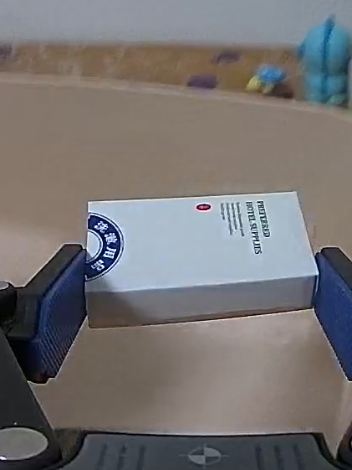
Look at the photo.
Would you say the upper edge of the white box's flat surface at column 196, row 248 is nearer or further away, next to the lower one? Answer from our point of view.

further away

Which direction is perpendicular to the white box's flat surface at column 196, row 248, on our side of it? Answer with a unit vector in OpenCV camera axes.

(-0.03, -0.59, -0.81)

